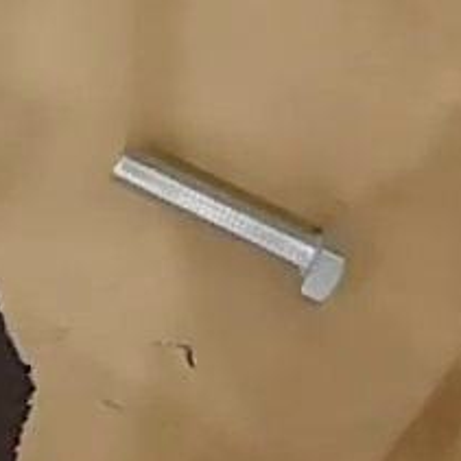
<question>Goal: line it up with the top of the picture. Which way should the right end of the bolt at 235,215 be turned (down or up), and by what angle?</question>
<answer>Turn it 27 deg up</answer>
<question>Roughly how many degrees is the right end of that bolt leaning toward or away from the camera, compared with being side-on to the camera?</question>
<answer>4 deg toward the camera</answer>
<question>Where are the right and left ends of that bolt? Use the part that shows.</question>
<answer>347,273 and 119,156</answer>
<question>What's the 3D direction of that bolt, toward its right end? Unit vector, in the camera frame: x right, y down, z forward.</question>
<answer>(0.88, 0.46, -0.07)</answer>
